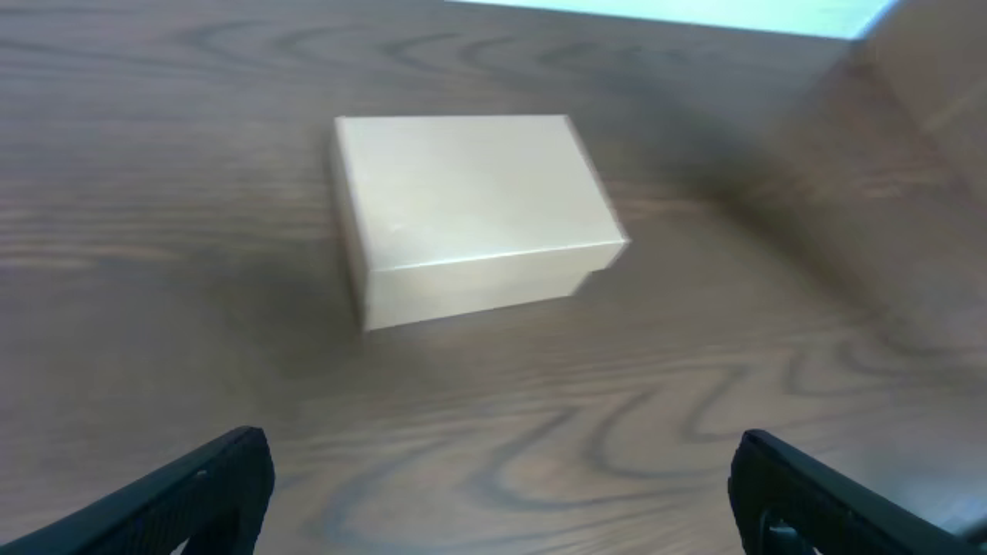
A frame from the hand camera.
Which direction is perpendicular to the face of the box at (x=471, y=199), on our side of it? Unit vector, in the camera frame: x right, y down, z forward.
x=0.27, y=-0.48, z=-0.83
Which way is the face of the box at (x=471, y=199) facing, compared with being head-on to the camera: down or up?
Up.
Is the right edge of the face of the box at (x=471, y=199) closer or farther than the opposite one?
Farther.
